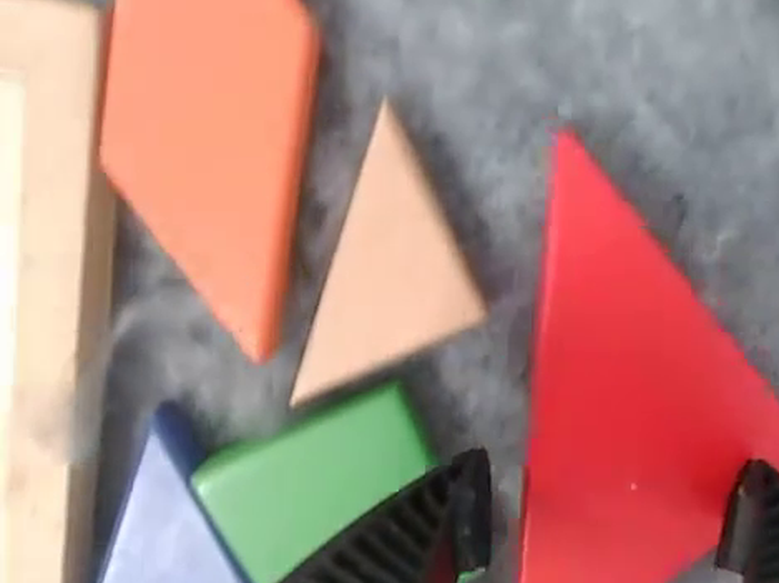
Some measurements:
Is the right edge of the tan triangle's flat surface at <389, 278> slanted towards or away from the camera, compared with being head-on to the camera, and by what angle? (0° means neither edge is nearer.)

Towards the camera by 10 deg

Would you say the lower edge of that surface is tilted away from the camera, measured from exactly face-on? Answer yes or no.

Yes

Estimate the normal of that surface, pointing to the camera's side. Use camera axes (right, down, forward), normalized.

[-0.17, 0.19, -0.97]

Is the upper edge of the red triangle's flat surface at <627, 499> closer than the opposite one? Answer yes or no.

Yes

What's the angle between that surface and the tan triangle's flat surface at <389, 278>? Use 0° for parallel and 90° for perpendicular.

9 deg

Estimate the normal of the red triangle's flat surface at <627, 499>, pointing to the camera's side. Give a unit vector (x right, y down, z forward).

[-0.01, 0.15, -0.99]

